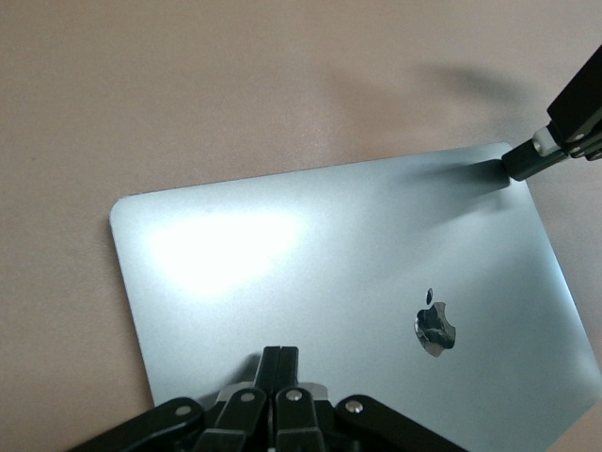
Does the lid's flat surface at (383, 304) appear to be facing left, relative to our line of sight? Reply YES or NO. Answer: NO
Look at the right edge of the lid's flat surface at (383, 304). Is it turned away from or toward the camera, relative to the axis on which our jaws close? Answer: Away from the camera.
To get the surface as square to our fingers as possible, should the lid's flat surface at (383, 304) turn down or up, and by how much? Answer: Turn it 20 deg down.
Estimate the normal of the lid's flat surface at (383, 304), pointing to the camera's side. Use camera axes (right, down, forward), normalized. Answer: (0.43, -0.25, -0.87)
